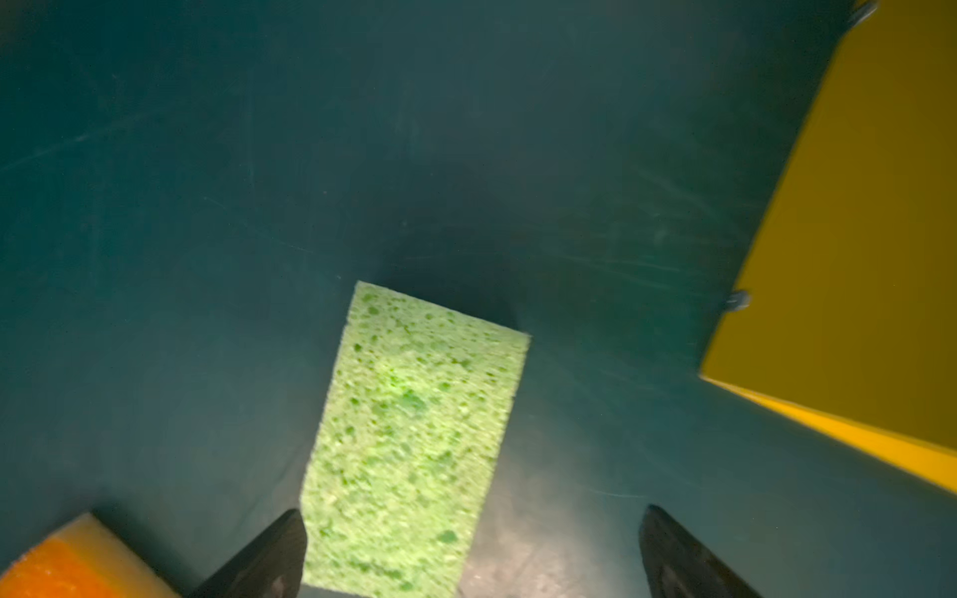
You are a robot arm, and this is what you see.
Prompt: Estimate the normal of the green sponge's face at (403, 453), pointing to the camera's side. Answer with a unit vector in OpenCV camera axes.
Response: x=0.12, y=0.02, z=-0.99

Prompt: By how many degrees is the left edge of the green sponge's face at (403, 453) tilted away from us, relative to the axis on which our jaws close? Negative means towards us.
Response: -5

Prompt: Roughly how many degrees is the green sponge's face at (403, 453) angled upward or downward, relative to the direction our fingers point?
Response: 21° upward

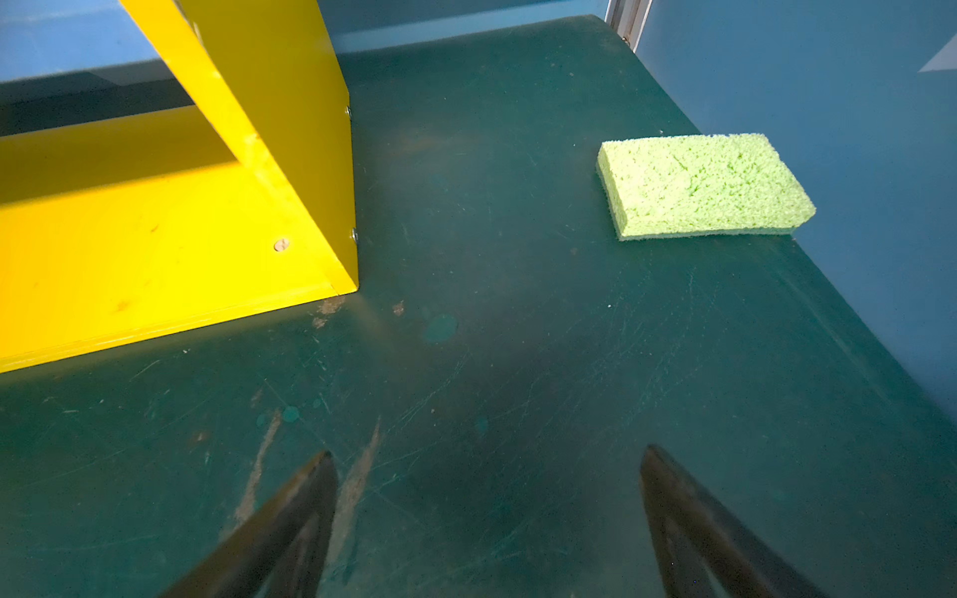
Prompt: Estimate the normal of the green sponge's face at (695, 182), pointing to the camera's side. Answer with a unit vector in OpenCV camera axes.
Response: x=-0.03, y=-0.46, z=-0.89

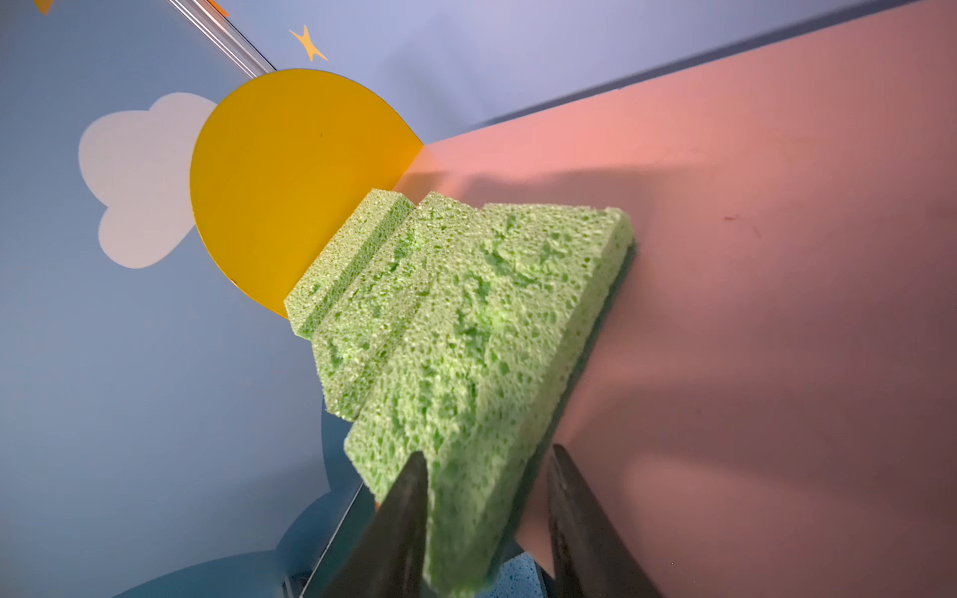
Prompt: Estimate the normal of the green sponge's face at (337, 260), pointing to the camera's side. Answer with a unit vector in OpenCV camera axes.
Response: x=-0.57, y=-0.51, z=-0.65

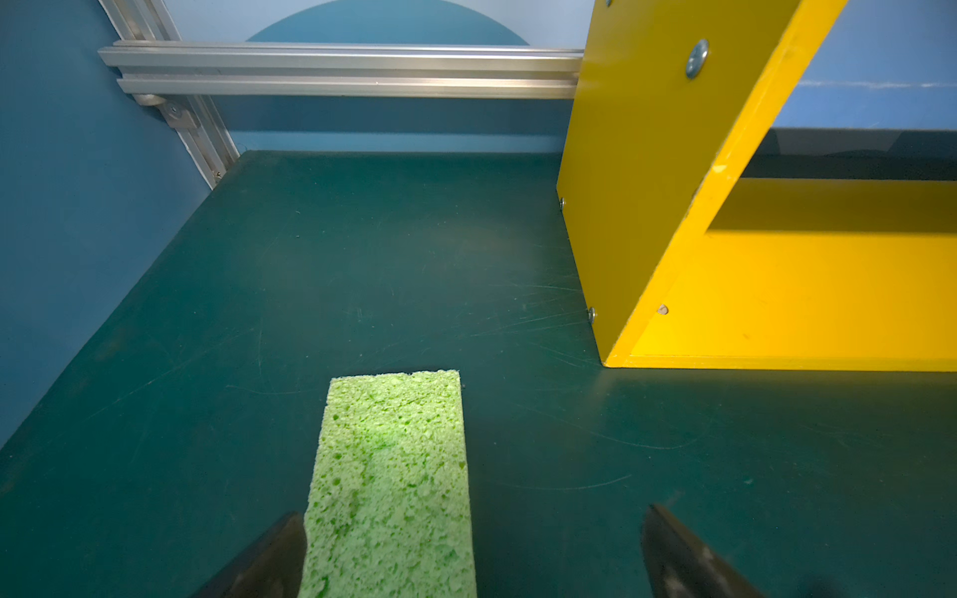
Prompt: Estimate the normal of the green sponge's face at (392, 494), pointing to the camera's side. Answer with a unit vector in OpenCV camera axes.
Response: x=0.01, y=-0.68, z=-0.73

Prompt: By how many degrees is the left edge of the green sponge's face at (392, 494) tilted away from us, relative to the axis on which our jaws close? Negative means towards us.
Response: 1

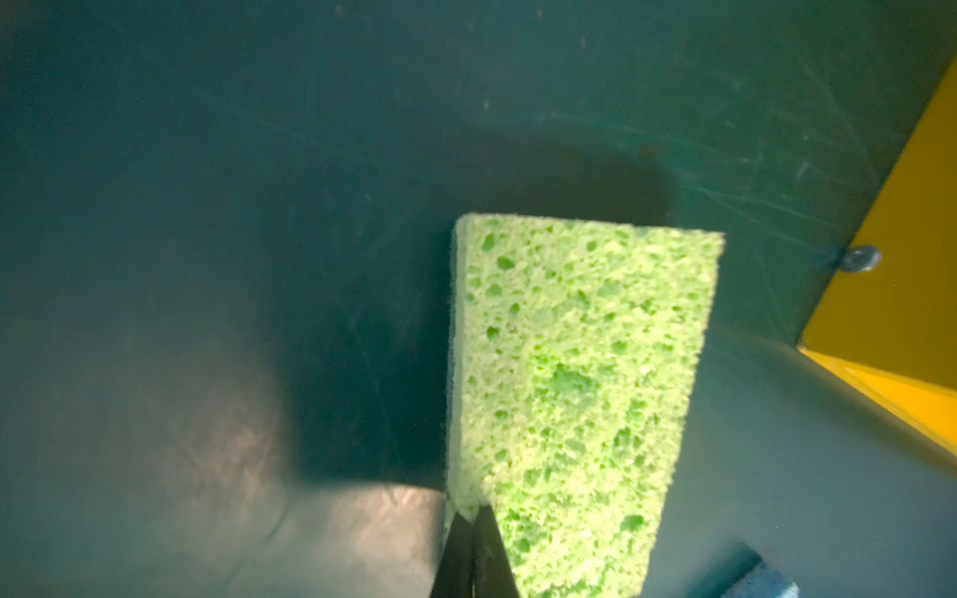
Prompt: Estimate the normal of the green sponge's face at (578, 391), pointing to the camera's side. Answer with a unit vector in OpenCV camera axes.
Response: x=0.22, y=0.12, z=-0.97

